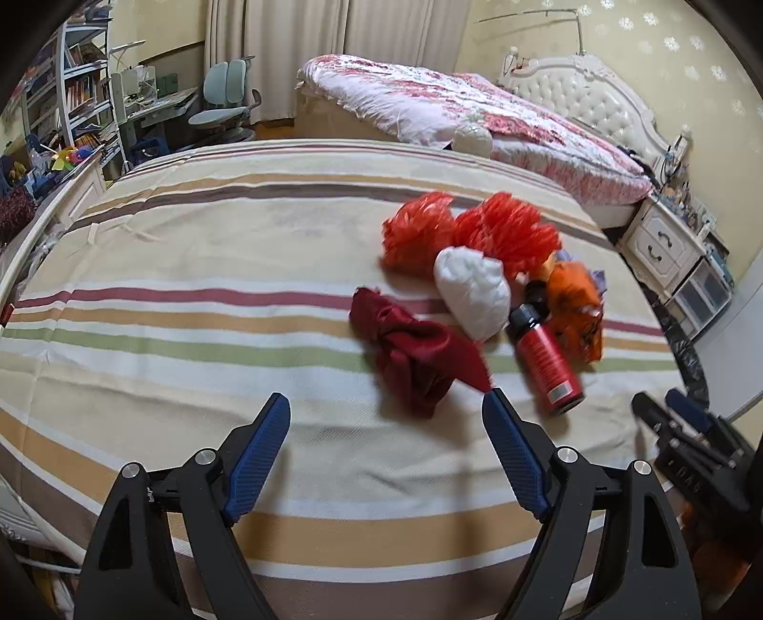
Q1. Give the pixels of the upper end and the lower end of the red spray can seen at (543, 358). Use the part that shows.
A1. (515, 308) and (568, 410)

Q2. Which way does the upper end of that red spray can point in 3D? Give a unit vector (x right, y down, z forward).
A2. [-0.15, -0.71, 0.69]

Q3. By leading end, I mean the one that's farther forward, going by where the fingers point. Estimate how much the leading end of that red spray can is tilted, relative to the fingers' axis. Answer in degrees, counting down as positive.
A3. -33

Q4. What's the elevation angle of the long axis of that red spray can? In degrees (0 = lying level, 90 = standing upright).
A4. 6 degrees.

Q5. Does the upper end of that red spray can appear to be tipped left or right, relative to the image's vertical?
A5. Left.

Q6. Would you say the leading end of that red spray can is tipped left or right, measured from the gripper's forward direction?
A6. Left.

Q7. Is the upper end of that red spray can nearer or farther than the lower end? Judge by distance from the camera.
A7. Farther.

